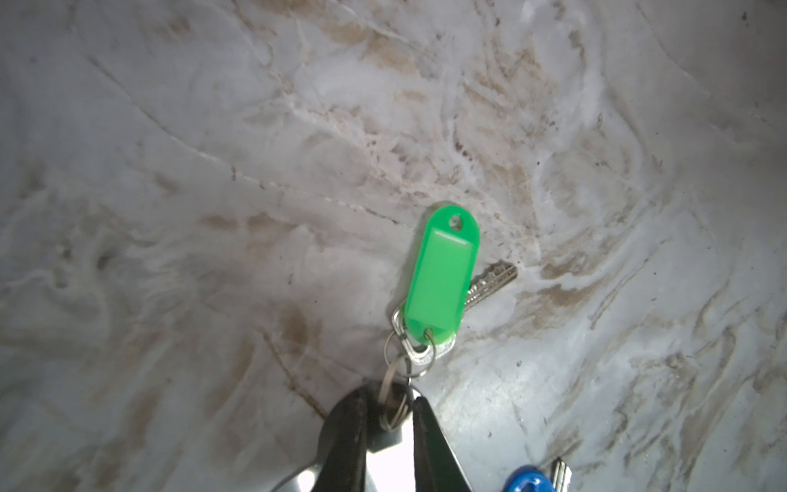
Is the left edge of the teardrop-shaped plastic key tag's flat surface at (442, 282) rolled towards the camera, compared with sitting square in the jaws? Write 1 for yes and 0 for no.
1
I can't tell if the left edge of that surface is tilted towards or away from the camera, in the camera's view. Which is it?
Towards
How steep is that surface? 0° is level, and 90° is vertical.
2 degrees
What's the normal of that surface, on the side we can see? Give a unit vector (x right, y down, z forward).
(0.23, -0.03, -0.97)
